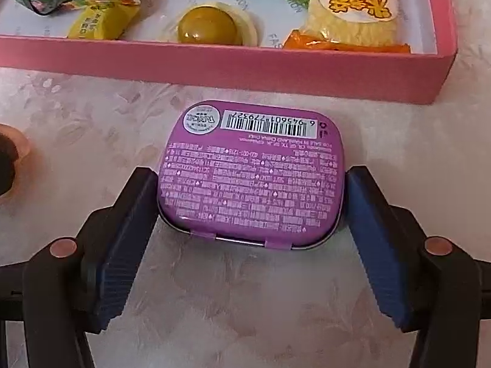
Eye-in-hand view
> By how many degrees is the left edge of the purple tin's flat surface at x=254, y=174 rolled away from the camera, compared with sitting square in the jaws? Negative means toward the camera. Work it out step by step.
Normal (right, down, forward): x=-0.06, y=-0.37, z=-0.93
Line between the fingertips: x=1.00, y=0.01, z=-0.02
Result: 3
